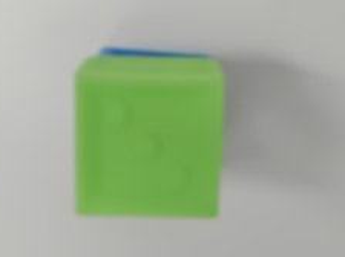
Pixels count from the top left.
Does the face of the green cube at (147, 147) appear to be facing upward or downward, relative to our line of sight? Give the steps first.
Normal (right, down, forward): (0.06, 0.21, -0.98)
Result: Down.
